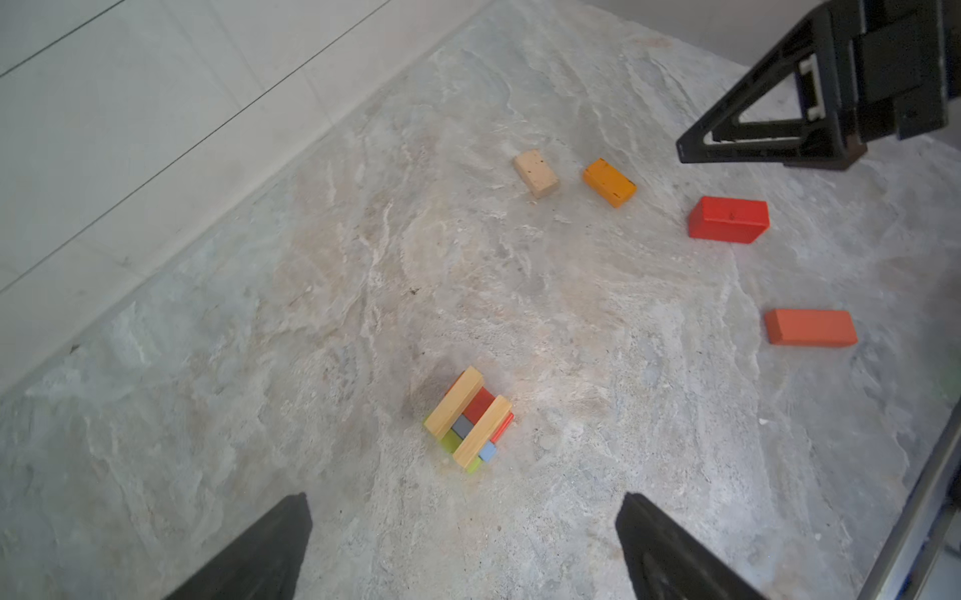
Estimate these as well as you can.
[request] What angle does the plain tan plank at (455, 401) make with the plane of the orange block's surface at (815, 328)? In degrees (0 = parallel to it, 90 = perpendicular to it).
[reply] 3°
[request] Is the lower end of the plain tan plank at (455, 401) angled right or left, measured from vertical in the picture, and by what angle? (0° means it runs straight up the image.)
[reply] 36° left
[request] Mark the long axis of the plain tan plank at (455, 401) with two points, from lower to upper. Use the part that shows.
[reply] (431, 434) and (478, 370)
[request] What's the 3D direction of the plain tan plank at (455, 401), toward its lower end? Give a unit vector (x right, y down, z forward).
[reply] (-0.61, 0.73, -0.30)
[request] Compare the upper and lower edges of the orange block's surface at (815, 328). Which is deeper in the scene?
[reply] Upper
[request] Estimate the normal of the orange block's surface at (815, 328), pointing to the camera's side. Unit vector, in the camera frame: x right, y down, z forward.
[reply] (-0.10, -0.39, -0.91)
